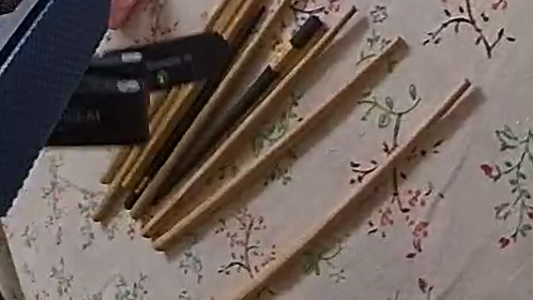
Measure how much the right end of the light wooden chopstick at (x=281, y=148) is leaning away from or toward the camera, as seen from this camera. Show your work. Ends: right (x=401, y=39); left (x=155, y=248)
Axis, left to right (right, down, forward): (0.58, -0.54, -0.61)
Result: Toward by 39°.
